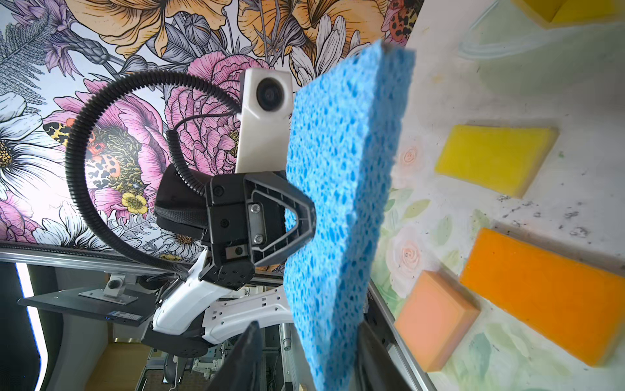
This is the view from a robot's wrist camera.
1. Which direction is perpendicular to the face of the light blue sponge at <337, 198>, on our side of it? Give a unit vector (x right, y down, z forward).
[-0.91, -0.05, -0.41]
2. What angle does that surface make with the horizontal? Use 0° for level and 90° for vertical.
10 deg
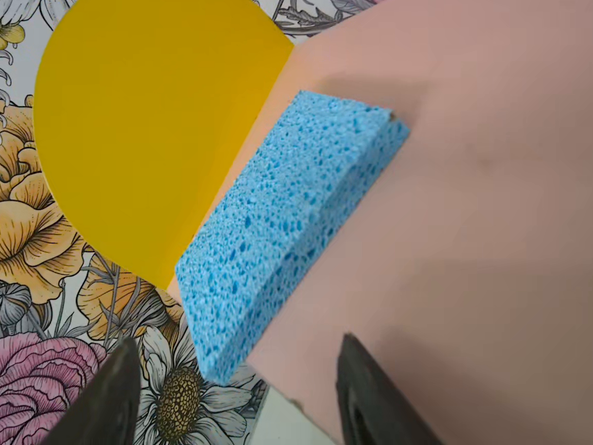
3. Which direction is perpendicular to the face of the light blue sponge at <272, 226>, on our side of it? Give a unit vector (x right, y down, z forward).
[-0.64, -0.45, -0.63]
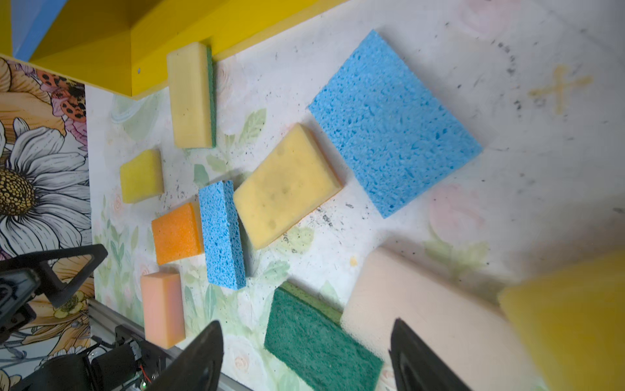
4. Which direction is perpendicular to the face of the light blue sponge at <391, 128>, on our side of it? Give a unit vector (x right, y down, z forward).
[-0.52, 0.00, -0.86]
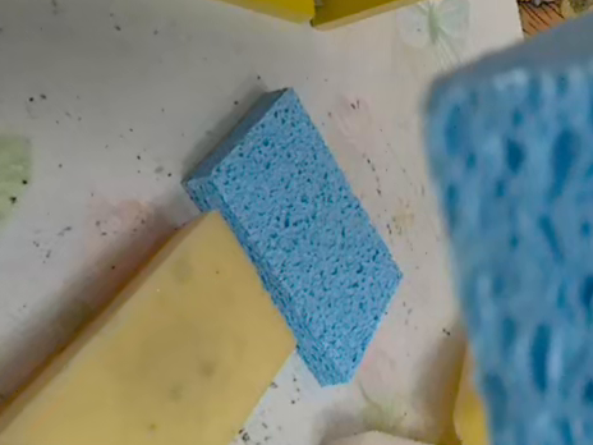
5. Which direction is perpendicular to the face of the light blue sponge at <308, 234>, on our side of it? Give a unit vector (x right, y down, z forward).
[0.77, -0.18, -0.61]
